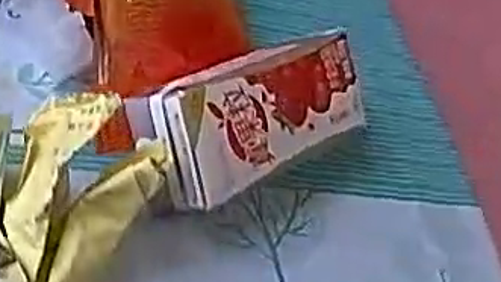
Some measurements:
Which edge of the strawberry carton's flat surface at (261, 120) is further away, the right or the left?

the right edge

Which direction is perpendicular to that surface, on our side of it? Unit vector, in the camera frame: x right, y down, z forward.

[0.76, -0.07, -0.65]

